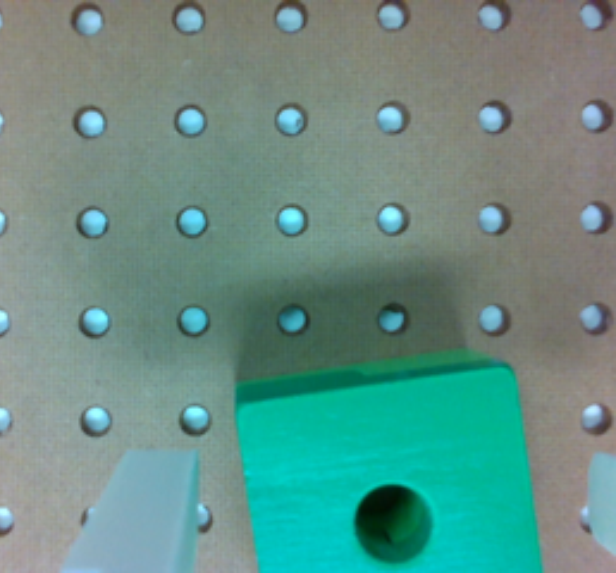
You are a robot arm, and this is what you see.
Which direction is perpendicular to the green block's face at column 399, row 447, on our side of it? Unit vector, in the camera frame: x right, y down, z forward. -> x=0.09, y=-0.04, z=-1.00
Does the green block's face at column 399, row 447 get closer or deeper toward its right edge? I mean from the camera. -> Deeper
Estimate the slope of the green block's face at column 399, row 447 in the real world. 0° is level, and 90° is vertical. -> 4 deg
